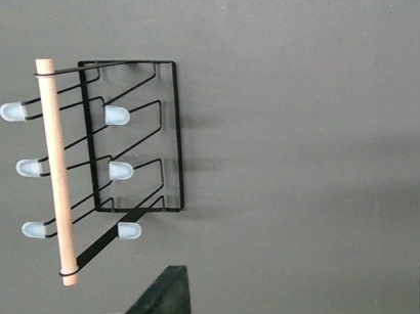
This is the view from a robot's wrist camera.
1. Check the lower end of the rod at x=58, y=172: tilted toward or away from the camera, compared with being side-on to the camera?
away from the camera
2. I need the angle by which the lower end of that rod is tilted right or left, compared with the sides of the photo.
7° right
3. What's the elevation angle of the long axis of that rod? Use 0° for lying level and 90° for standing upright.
5°
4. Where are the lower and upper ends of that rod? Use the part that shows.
x=73, y=284 and x=44, y=59
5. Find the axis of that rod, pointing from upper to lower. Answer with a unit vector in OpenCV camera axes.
[0.07, 0.98, 0.18]
